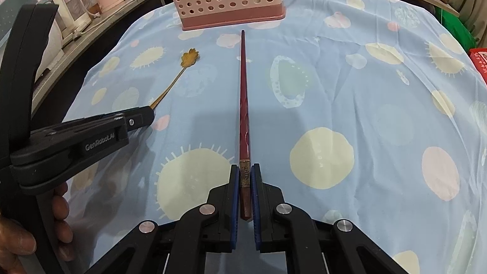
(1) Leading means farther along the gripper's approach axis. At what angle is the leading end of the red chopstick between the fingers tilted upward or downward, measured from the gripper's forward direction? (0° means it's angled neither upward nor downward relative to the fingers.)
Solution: 34 deg up
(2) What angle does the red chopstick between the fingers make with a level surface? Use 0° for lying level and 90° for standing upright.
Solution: 4 deg
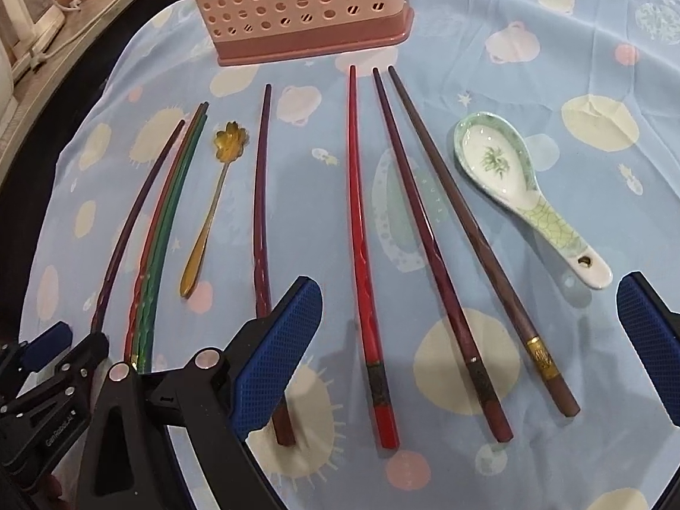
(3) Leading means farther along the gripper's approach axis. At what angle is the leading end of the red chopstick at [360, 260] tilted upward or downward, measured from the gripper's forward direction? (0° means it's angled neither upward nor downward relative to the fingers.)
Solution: 40 deg up
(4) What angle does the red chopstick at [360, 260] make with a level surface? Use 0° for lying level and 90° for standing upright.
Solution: 1 deg
